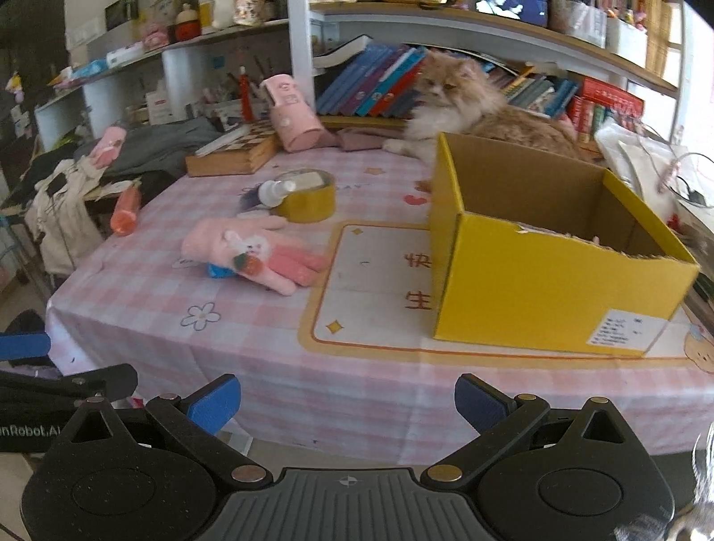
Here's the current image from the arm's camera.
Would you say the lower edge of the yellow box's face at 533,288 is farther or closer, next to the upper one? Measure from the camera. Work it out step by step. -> Normal (right, down, forward): (-0.16, 0.62, -0.77)
Result: Farther.
